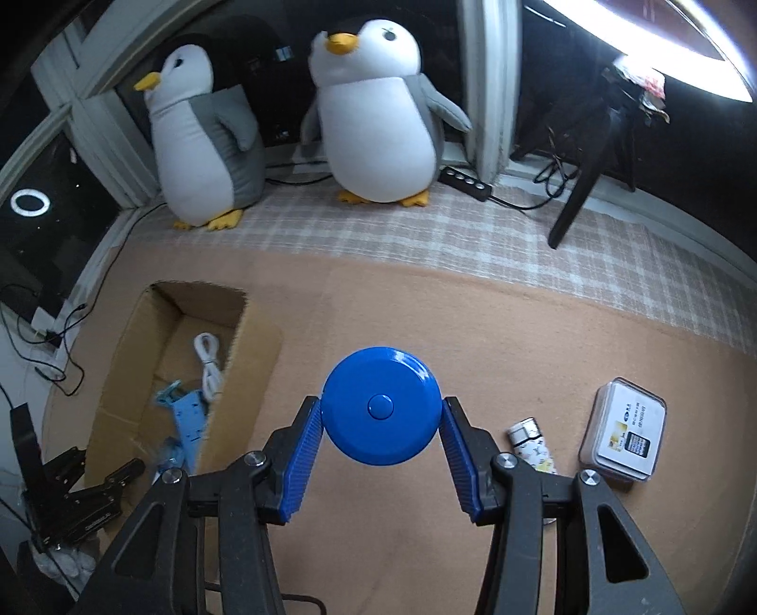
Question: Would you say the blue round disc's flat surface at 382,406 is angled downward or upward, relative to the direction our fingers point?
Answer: up

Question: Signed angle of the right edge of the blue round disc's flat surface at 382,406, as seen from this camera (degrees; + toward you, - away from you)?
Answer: 3

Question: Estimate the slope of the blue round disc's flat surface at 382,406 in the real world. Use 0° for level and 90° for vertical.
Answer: 18°

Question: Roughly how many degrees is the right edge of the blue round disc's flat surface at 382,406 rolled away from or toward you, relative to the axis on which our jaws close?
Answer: 3° toward

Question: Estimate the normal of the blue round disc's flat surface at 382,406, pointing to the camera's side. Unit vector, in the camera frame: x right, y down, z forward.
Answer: x=-0.06, y=-0.22, z=-0.97

